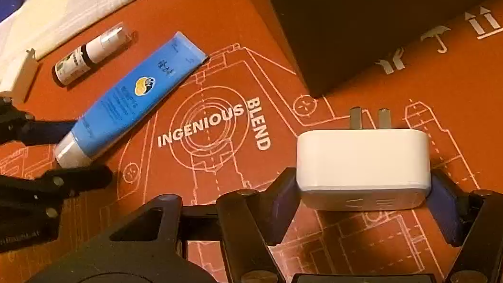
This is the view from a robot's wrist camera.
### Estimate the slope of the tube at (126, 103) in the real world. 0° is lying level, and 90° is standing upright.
12°

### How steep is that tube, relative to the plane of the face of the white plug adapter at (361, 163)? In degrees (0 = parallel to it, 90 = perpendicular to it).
9°

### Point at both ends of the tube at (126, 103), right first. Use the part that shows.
(197, 43) and (61, 166)

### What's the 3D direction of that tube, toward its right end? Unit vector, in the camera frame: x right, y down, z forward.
[0.69, -0.68, 0.25]

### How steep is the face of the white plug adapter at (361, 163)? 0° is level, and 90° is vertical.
5°

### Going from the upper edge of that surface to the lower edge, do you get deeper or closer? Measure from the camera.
closer

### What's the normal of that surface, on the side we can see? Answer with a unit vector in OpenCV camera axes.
[-0.28, -0.38, -0.88]

